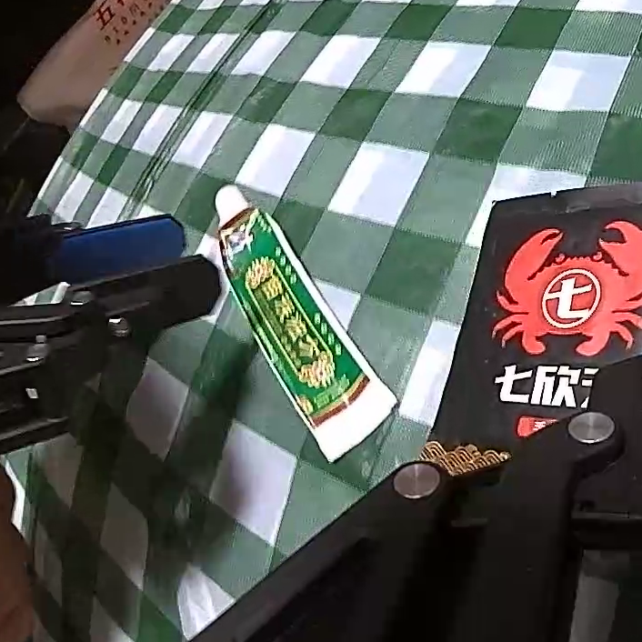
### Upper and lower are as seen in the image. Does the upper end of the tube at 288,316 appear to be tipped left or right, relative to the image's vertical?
left

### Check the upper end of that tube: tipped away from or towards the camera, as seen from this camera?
away

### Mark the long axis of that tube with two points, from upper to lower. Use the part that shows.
222,186 and 369,437

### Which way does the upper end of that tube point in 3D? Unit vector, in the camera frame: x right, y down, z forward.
[-0.48, -0.70, 0.53]

